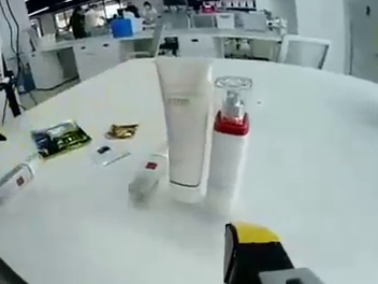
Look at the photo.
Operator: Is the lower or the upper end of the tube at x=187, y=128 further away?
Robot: the lower end
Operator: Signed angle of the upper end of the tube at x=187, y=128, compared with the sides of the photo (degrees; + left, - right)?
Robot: 2
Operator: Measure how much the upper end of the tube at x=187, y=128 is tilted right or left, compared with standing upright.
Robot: left by 1°
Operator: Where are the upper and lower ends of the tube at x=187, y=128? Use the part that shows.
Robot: x=182, y=54 and x=186, y=203
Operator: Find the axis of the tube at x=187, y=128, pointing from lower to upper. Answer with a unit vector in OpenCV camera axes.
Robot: x=-0.01, y=-0.89, z=-0.46
